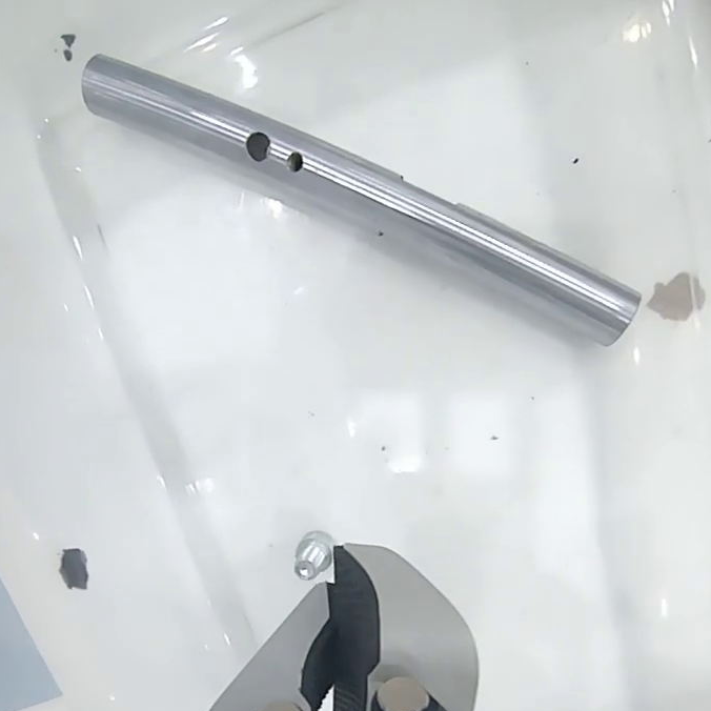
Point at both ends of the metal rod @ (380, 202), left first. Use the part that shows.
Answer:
(81, 75) and (629, 326)
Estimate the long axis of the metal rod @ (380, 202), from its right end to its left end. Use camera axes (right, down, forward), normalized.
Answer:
x=-0.90, y=-0.41, z=0.14
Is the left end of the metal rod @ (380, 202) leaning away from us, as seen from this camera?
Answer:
yes
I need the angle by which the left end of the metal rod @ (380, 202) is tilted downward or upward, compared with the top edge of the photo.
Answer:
25 deg up
